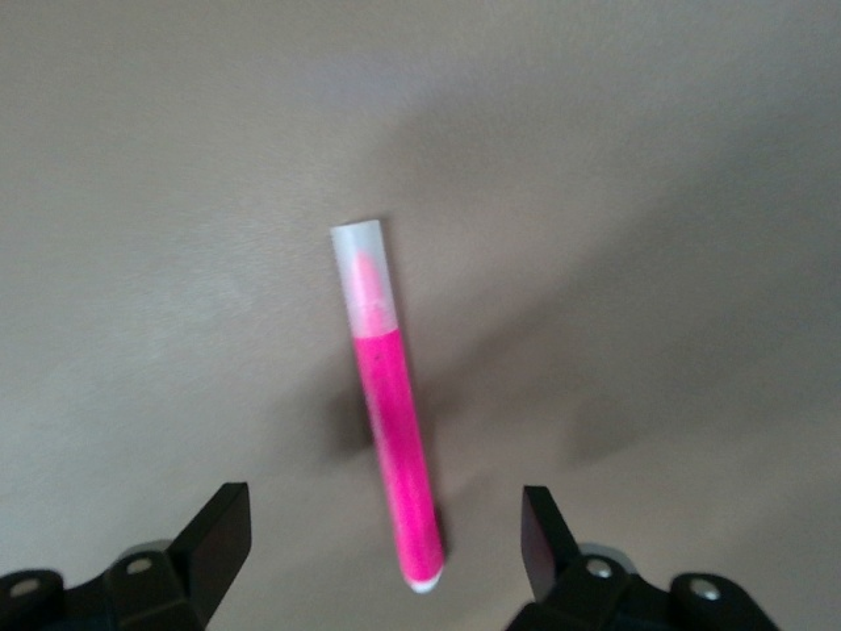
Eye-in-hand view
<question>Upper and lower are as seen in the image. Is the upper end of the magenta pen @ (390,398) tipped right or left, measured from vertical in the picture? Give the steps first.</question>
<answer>Ends: upper (355,222); lower (427,591)
Result: Left</answer>
